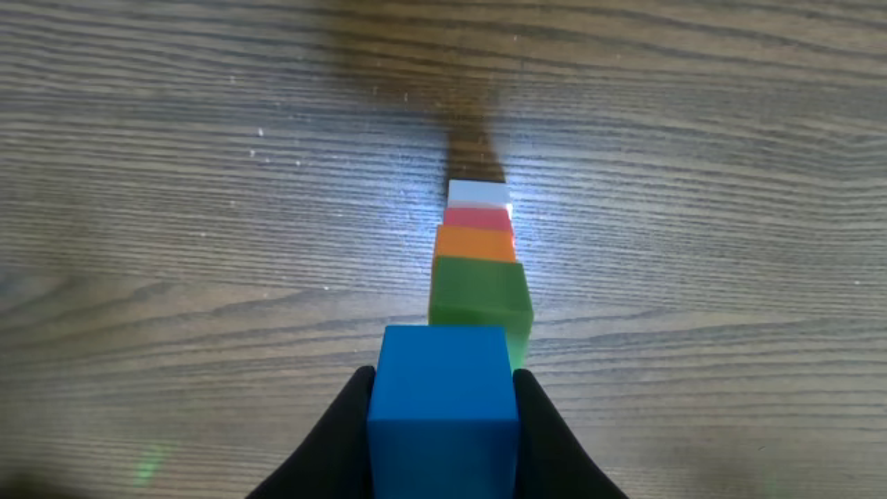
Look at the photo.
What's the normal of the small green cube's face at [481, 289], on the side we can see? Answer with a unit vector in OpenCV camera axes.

[0.04, -0.82, -0.58]

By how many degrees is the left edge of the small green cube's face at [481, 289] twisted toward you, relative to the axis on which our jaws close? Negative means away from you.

1

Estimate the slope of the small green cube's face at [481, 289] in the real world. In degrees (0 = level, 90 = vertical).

81°

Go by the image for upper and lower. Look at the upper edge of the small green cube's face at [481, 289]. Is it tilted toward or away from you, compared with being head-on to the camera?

Away from me

